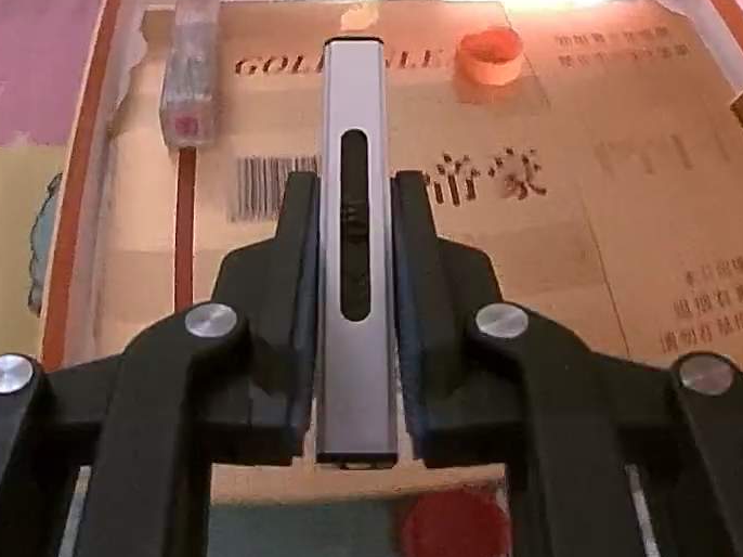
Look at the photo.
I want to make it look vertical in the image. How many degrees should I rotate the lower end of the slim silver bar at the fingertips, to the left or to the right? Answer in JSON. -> {"turn": "none", "degrees": 0}
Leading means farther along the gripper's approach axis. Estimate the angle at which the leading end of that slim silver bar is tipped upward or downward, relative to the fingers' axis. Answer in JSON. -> {"direction": "up", "degrees": 25}
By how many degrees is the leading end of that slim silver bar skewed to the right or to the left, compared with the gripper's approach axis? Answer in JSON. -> {"direction": "none", "degrees": 0}
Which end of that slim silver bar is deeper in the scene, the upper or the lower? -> upper
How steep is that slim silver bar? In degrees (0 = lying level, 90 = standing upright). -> 1°
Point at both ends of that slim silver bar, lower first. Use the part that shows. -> <355, 465> and <356, 38>
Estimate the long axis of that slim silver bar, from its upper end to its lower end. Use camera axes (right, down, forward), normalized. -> [0.01, 0.89, -0.46]
